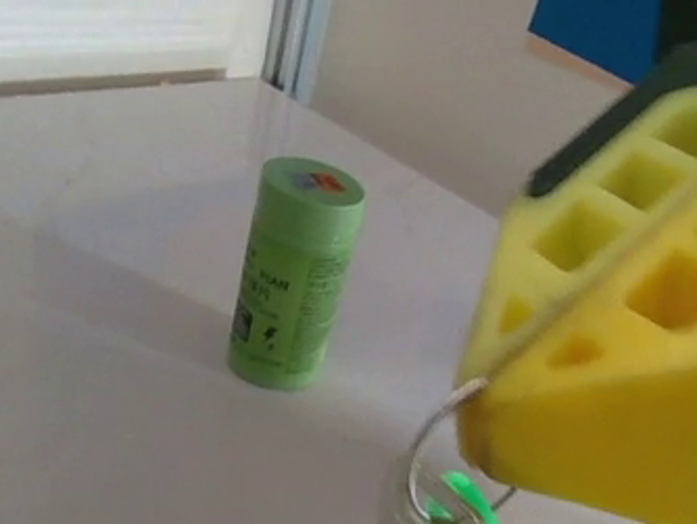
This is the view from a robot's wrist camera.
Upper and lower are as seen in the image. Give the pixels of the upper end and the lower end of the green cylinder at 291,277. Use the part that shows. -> 313,161 and 271,387
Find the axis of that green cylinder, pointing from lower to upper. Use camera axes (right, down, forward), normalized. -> (0.21, -0.88, -0.43)
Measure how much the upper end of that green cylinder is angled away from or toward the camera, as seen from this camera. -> toward by 28°
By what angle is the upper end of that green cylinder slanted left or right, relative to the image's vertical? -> right by 10°
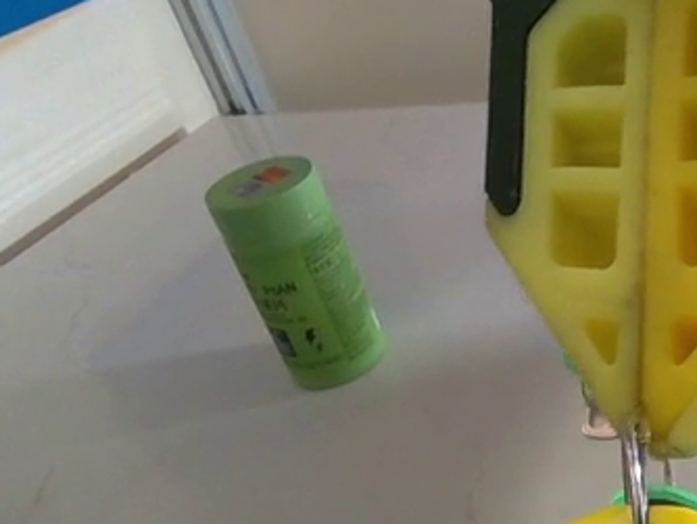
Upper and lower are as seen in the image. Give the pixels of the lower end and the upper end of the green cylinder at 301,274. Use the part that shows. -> 349,380 and 251,164
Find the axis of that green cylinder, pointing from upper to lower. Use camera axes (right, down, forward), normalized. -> (0.33, 0.83, 0.46)
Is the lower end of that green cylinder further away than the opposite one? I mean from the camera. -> yes
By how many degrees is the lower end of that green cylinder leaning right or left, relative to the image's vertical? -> right by 24°
